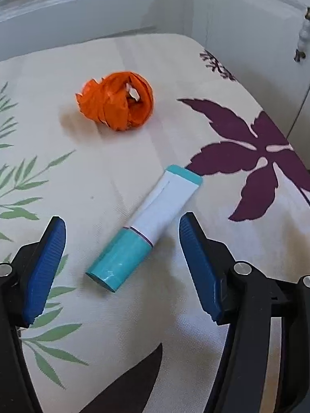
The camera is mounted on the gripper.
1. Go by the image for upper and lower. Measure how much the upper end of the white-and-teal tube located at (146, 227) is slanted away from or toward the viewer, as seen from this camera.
36° away from the viewer.
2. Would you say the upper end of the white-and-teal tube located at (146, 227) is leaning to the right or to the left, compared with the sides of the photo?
To the right.
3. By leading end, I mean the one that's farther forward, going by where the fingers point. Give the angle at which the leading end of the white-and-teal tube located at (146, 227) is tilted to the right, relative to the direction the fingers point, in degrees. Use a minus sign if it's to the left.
37
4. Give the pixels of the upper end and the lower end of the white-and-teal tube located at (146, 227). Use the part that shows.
(189, 168) and (100, 285)
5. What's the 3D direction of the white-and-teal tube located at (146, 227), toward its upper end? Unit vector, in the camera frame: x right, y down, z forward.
(0.48, -0.63, 0.61)
